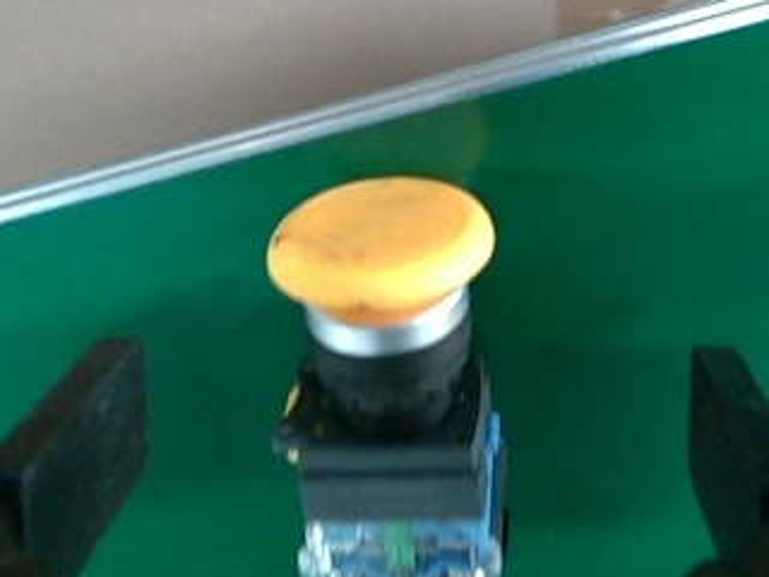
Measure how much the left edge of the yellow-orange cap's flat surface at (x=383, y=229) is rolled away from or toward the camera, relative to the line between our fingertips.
away by 3°
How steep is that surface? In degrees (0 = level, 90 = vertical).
78°
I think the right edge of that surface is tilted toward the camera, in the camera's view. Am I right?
yep
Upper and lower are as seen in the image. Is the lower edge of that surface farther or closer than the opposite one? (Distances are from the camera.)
closer
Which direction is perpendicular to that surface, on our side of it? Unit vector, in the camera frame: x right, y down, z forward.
x=-0.11, y=-0.81, z=-0.57
